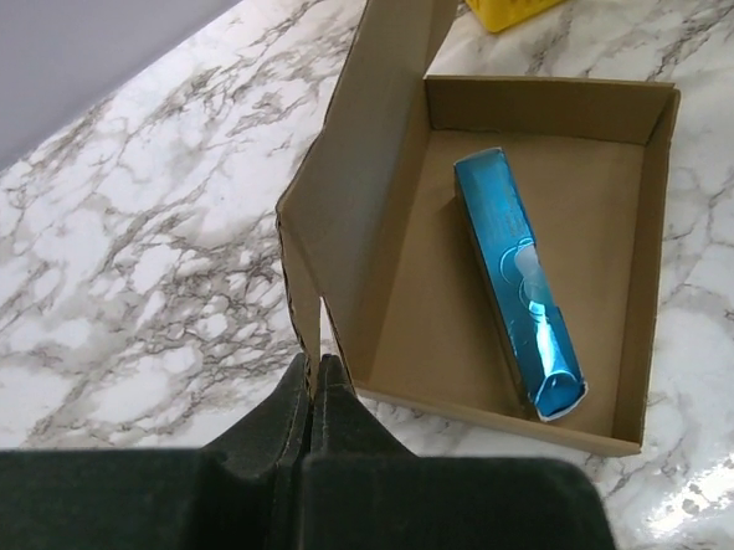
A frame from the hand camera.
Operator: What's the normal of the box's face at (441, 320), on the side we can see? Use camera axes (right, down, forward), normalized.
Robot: [-0.17, -0.38, -0.91]
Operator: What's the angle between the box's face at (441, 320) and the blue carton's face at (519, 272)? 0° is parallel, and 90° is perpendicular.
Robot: 3°
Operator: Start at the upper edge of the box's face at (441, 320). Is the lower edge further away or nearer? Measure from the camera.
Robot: nearer
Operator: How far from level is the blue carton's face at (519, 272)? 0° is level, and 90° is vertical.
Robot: 2°
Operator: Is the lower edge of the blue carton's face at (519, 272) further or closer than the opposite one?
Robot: closer
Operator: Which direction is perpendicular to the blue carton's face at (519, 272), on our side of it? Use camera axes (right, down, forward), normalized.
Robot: [-0.22, -0.37, -0.90]
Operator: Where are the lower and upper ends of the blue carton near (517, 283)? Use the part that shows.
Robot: (561, 417) and (474, 154)
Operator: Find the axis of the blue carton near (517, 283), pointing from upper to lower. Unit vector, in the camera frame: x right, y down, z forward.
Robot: [0.19, 0.90, -0.40]
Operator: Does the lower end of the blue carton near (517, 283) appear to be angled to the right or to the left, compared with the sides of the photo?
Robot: right
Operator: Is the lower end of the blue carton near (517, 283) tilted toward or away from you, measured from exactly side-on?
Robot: toward
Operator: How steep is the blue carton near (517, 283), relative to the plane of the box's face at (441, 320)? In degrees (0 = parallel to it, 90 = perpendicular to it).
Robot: 0°
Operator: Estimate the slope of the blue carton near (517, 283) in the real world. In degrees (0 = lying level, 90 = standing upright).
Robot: 0°
